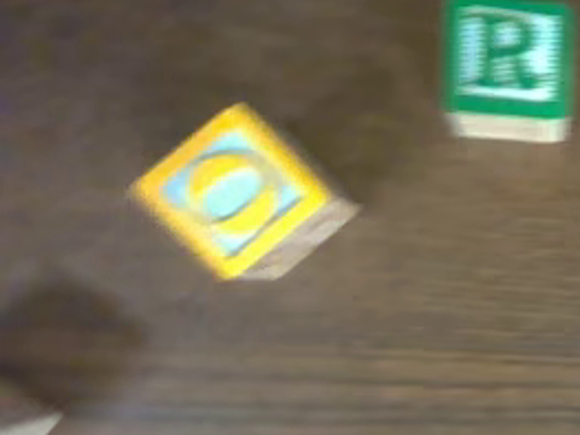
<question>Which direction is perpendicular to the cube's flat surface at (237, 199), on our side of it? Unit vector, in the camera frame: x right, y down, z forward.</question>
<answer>(-0.30, -0.08, -0.95)</answer>
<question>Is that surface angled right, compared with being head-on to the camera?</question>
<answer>No</answer>
